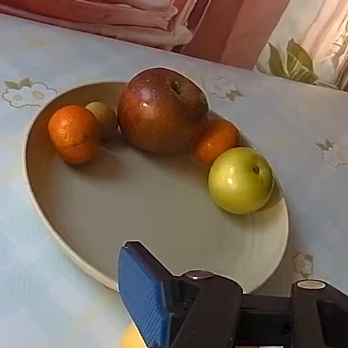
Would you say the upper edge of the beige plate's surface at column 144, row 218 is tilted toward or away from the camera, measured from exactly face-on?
Away from the camera.

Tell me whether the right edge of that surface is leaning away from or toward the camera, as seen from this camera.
Away from the camera.

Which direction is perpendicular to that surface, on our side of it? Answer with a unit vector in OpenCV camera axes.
[0.38, -0.65, -0.65]

